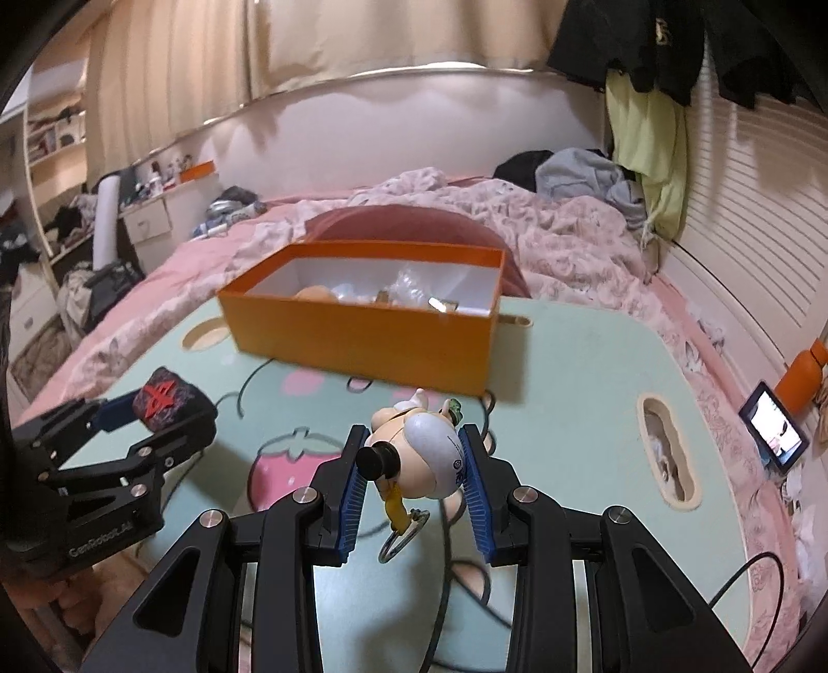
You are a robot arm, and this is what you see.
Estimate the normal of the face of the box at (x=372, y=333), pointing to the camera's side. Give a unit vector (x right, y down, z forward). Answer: [-0.29, 0.58, -0.76]
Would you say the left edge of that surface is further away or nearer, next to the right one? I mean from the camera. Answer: further away
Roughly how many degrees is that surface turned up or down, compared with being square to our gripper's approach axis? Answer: 25 degrees down
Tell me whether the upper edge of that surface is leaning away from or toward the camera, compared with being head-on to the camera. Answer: toward
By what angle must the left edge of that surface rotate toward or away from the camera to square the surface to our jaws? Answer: turn it 17 degrees toward the camera
